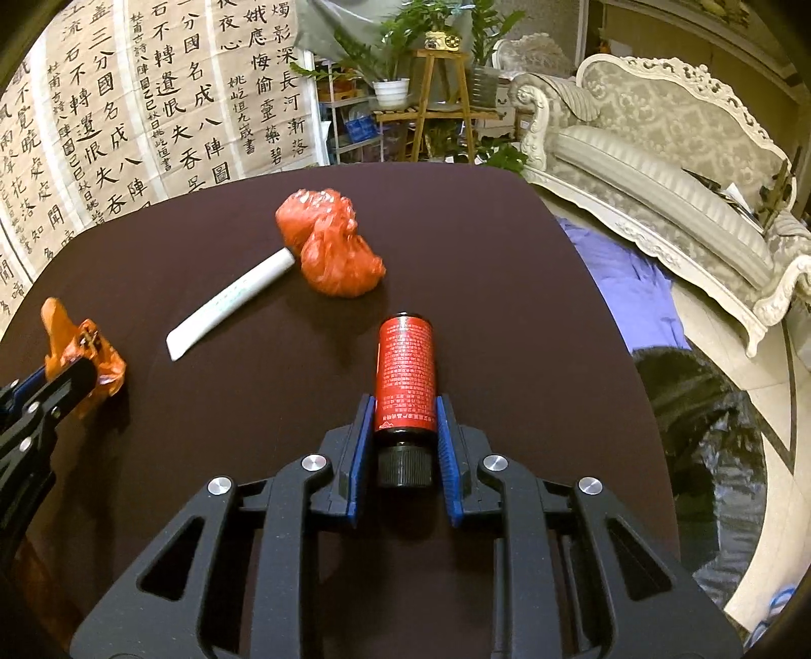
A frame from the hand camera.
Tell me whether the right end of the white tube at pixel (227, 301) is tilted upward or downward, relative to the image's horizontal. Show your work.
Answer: Ends: right (292, 254); left (167, 354)
Result: up
